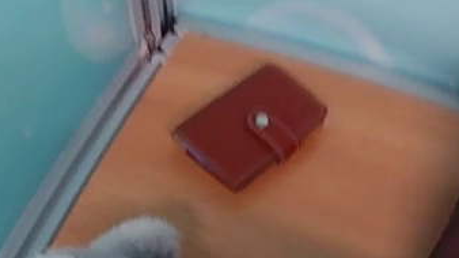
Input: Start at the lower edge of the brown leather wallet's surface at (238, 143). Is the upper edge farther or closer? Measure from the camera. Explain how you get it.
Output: Normal (right, down, forward): (-0.02, -0.58, -0.81)
Result: farther
